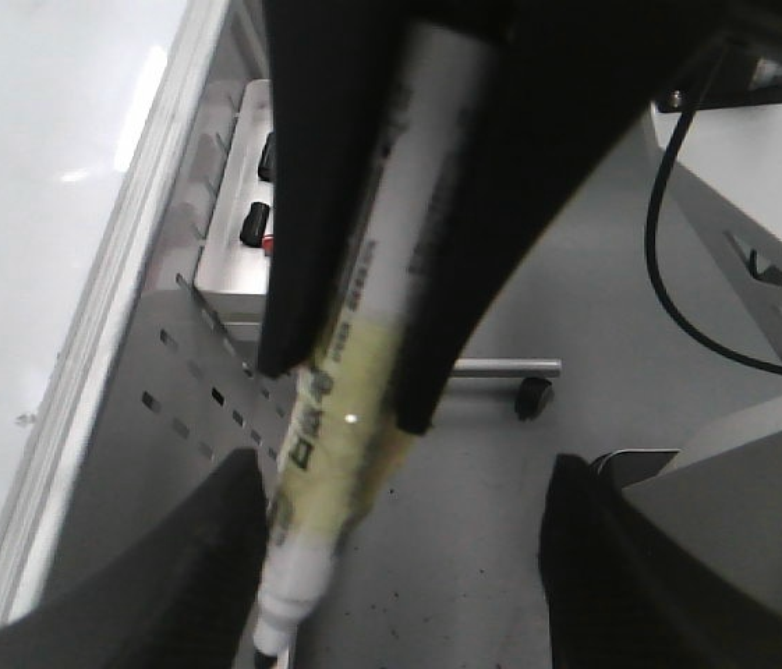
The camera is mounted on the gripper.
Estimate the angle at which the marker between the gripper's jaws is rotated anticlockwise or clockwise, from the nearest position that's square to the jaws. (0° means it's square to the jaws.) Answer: 14 degrees clockwise
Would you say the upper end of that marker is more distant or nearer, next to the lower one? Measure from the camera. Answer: nearer
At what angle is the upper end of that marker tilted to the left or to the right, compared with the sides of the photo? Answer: 17 degrees right
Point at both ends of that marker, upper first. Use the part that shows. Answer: (455, 30) and (266, 667)
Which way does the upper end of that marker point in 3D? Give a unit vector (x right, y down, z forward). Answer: (0.27, -0.89, -0.37)
